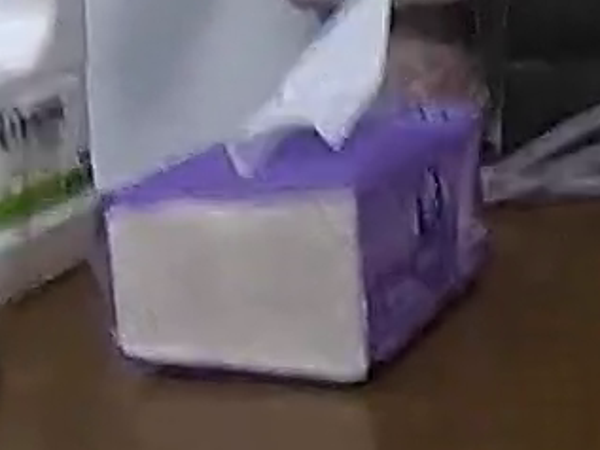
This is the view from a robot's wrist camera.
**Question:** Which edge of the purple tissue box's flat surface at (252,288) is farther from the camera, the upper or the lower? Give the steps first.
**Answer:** Normal (right, down, forward): [-0.41, 0.24, -0.88]
Result: Lower.

